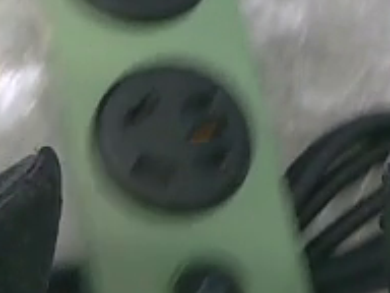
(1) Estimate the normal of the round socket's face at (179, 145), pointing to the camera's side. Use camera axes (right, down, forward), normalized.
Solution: (0.19, -0.25, -0.95)
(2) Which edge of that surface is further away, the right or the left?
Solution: right
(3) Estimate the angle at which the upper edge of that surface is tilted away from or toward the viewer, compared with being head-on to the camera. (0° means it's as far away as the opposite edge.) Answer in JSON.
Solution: {"direction": "away", "degrees": 15}
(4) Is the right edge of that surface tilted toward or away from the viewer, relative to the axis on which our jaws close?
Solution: away
